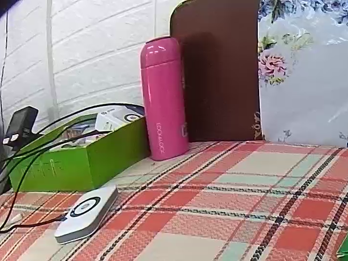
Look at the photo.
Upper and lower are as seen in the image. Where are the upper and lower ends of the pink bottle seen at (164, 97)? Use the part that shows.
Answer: (162, 36) and (170, 159)
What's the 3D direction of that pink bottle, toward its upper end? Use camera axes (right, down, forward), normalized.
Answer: x=-0.16, y=-0.98, z=-0.13
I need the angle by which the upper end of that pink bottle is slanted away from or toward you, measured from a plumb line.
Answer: 6° away from me
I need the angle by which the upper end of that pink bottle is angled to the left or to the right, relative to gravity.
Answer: 2° to the right
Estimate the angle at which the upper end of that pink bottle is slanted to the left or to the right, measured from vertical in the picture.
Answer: 4° to the left
